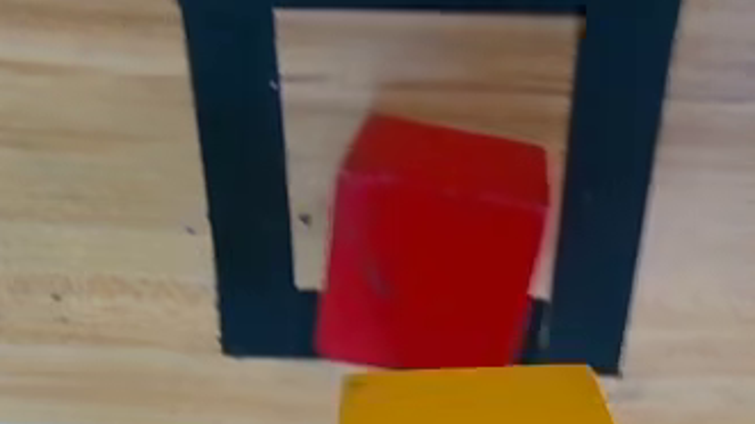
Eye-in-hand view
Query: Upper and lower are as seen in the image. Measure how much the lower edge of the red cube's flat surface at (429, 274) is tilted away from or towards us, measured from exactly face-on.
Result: 27 deg away
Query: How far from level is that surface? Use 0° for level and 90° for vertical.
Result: 3 deg
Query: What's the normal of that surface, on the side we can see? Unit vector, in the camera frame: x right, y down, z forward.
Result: [-0.16, 0.39, -0.91]
